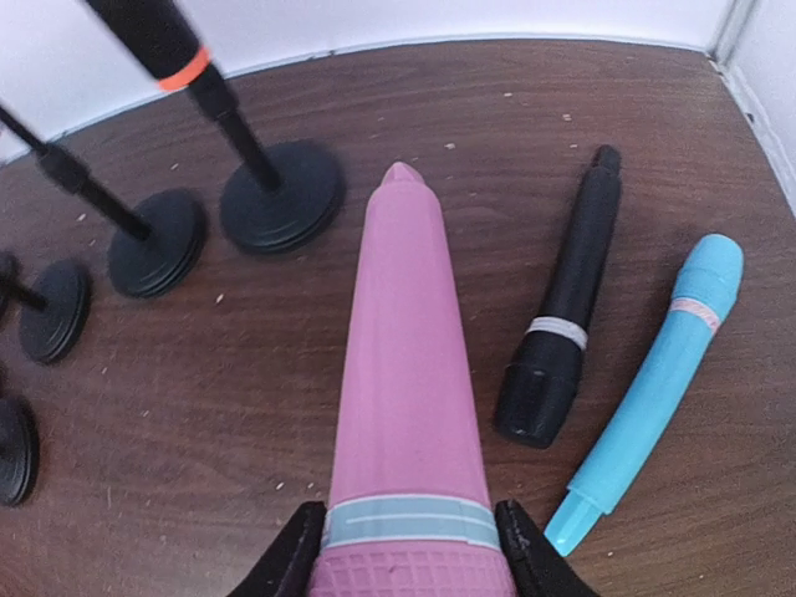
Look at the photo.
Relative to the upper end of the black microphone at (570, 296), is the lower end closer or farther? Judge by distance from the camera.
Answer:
closer
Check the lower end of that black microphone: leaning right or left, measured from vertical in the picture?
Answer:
left
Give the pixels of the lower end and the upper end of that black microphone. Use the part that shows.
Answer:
(519, 442) and (608, 146)
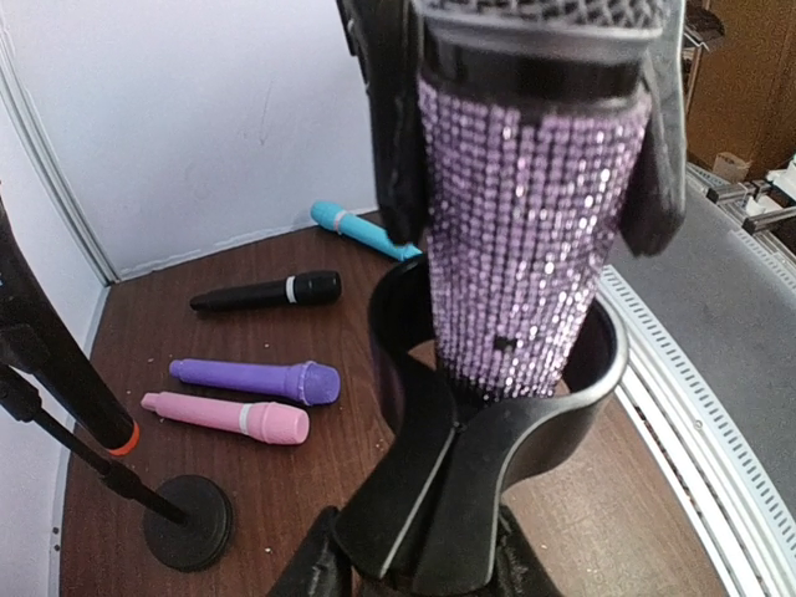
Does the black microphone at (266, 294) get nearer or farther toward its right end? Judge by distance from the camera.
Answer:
nearer
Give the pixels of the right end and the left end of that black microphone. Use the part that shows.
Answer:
(341, 285) and (190, 304)
